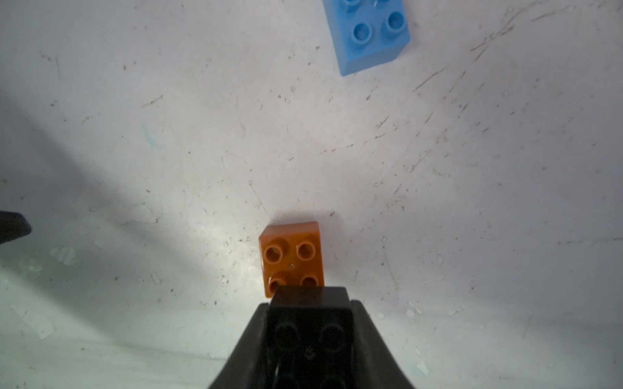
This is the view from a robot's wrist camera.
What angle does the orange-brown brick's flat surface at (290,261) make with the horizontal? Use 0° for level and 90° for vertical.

12°

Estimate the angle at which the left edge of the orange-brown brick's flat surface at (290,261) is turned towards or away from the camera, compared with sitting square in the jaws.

1° towards

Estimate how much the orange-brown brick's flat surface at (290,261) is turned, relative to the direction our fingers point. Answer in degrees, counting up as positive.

32

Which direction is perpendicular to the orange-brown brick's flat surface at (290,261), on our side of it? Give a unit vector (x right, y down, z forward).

[0.04, -0.09, -1.00]

